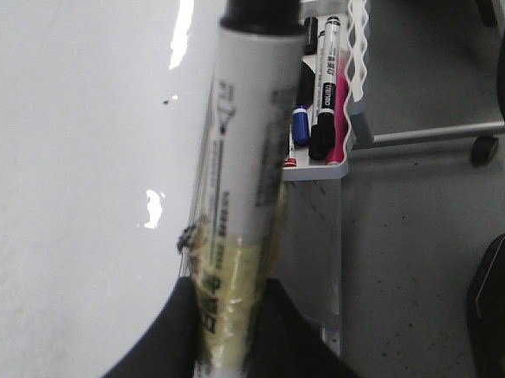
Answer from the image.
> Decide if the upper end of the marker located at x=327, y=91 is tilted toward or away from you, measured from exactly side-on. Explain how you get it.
Ends: upper x=333, y=16; lower x=323, y=160
Axis, lower to upper (right, down, forward): [0.12, -0.92, 0.37]
Result: away from me
